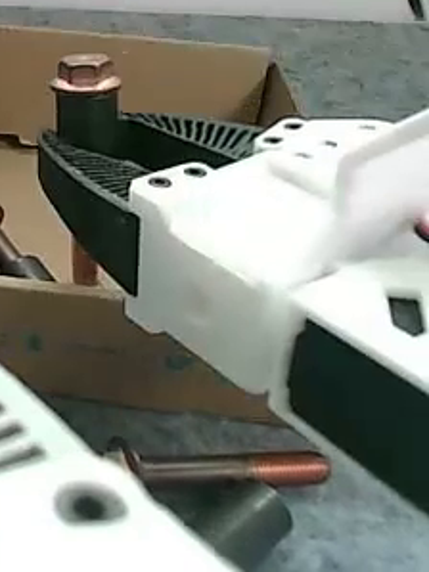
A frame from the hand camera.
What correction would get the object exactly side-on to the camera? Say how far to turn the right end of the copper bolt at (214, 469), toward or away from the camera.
turn it toward the camera by 33°
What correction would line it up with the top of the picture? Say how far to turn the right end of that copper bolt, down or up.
turn it down by 1°
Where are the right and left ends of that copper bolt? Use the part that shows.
(329, 467) and (107, 471)
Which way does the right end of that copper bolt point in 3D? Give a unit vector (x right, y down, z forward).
(0.83, -0.02, 0.55)
